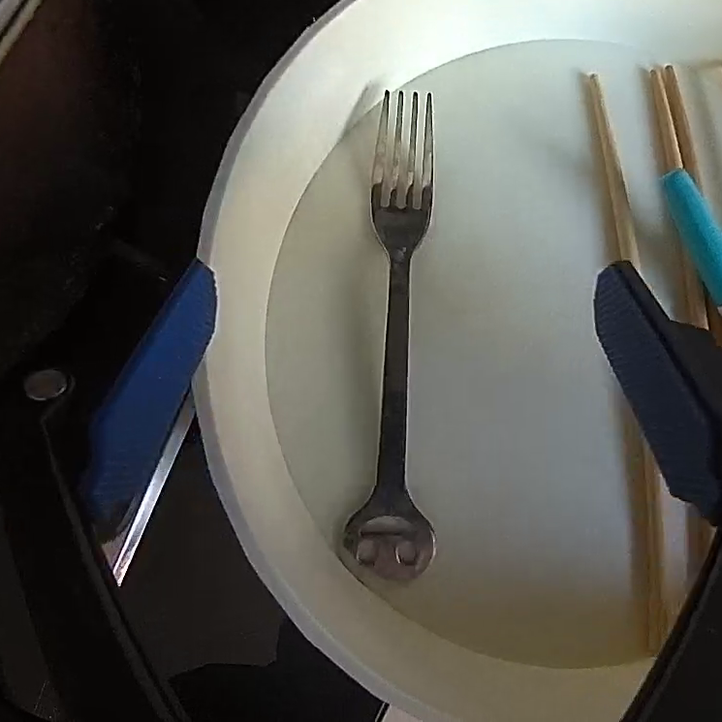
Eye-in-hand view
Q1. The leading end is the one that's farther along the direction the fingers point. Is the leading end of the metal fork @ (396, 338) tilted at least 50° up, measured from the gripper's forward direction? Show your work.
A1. Ends: upper (405, 92); lower (388, 580)
Axis, lower to upper (right, down, forward): [0.06, -0.99, 0.16]
Fingers: [0.06, -0.64, 0.77]
Result: No.

